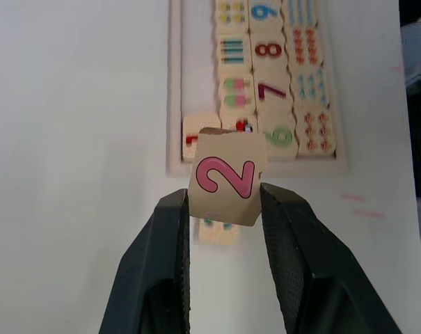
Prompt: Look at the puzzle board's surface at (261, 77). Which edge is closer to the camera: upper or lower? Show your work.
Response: Normal (right, down, forward): (0.02, -0.22, -0.98)
Result: lower

